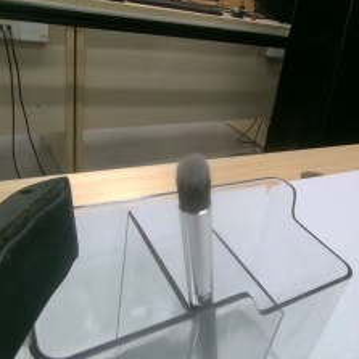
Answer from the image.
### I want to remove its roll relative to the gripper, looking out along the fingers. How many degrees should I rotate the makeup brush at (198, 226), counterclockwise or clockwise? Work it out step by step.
Ends: lower (203, 303); upper (193, 155)
Axis, upper to lower (right, down, forward): x=0.08, y=0.74, z=0.67
Fingers: x=0.09, y=-0.34, z=0.94
Result: turn it 1° CW

